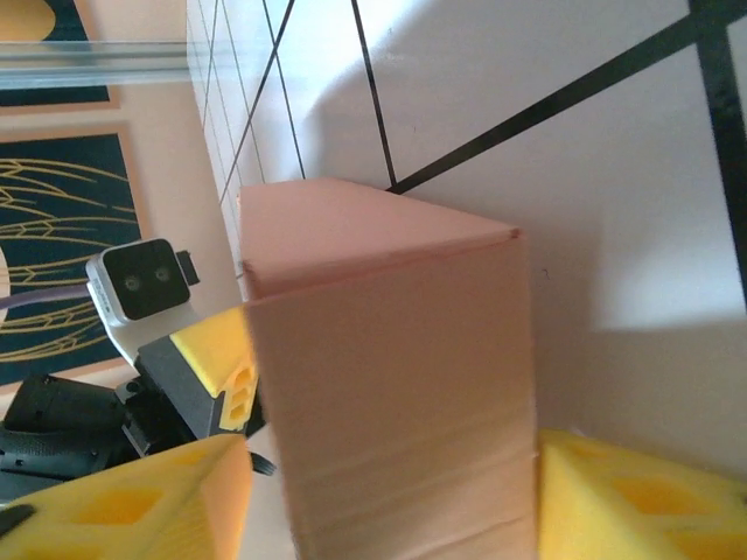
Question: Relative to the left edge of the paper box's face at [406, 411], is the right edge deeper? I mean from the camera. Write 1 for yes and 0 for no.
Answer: 1

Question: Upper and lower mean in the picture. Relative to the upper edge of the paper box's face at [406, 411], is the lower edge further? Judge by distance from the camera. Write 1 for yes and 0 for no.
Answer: 1

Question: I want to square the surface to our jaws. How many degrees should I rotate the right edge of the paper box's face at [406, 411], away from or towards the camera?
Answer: Turn it towards the camera by 17°.

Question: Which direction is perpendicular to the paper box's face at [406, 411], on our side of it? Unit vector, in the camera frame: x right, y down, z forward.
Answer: [0.28, 0.23, -0.93]

